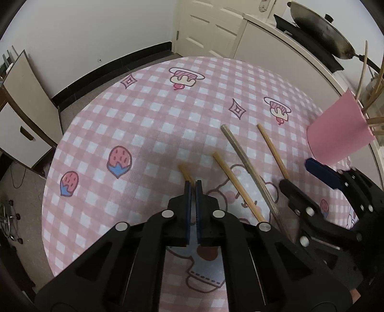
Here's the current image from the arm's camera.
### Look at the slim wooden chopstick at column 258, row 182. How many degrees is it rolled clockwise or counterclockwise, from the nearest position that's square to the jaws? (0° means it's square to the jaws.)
33° counterclockwise.

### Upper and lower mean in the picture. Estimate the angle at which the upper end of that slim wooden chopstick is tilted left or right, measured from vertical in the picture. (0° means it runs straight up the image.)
30° left.

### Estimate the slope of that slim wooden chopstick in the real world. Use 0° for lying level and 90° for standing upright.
1°.

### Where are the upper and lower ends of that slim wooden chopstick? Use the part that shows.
column 222, row 124 and column 289, row 241

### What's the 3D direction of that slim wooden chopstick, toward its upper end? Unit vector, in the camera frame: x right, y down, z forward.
[-0.47, -0.84, 0.27]

